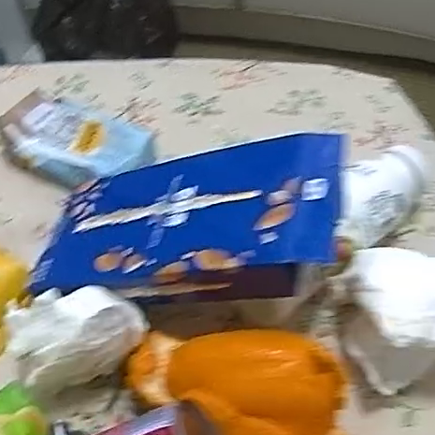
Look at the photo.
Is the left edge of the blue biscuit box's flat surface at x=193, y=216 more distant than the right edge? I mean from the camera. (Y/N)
Y

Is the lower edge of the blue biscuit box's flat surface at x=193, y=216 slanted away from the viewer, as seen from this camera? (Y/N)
N

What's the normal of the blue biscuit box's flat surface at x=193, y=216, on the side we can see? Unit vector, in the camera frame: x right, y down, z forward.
(-0.41, -0.65, -0.64)

